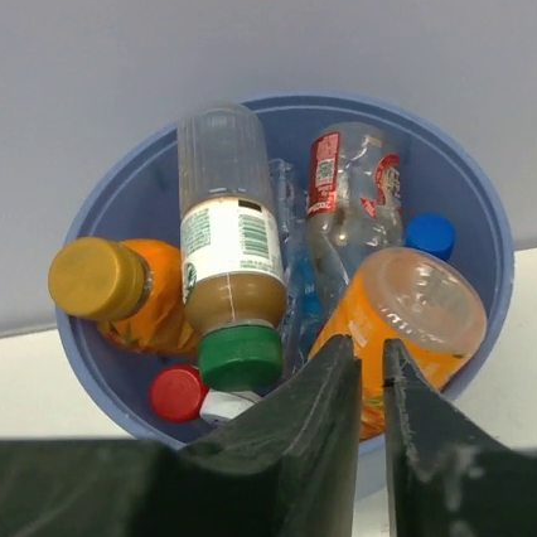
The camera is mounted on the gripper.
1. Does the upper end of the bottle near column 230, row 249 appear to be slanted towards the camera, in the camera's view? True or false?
false
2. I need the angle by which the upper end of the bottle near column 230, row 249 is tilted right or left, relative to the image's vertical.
left by 5 degrees
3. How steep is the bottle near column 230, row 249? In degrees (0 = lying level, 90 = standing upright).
3 degrees
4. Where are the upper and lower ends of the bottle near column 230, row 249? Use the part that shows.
column 217, row 103 and column 244, row 390
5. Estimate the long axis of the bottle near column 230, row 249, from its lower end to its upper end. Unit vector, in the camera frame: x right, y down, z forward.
(-0.10, -0.85, 0.52)
